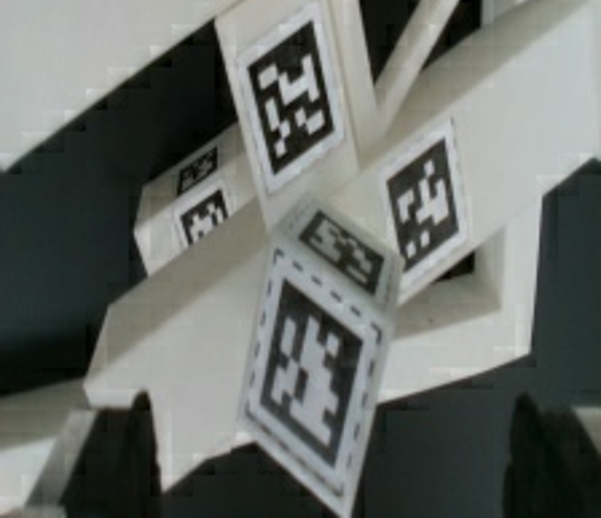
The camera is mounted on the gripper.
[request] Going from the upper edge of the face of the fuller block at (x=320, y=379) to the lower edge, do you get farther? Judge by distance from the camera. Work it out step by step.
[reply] Normal (right, down, forward): [-0.27, 0.23, -0.94]
Result: Yep.
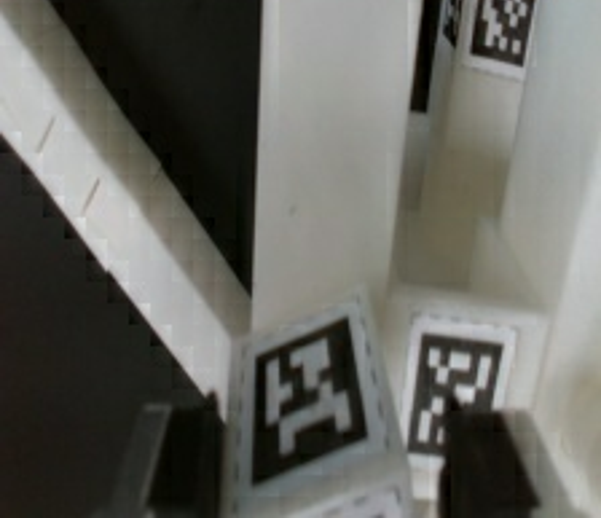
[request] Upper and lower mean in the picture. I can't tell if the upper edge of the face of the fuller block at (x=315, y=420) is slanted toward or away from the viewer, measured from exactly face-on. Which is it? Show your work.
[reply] Normal (right, down, forward): [-0.25, -0.84, -0.49]
Result: Away.
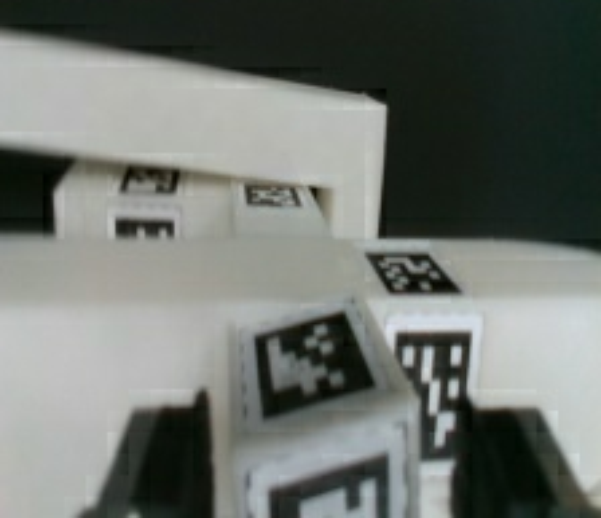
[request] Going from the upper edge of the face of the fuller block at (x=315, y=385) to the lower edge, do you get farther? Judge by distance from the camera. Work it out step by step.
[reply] Normal (right, down, forward): [-0.11, -0.94, -0.32]
Result: Nope.
